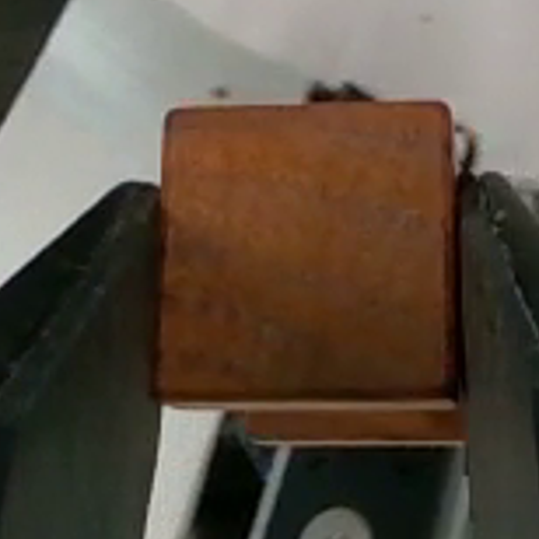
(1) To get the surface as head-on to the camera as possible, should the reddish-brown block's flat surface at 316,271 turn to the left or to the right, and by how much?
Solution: turn it right by 8 degrees
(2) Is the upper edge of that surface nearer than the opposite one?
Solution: no
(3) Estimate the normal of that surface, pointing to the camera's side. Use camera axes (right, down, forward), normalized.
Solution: x=-0.17, y=-0.15, z=-0.97
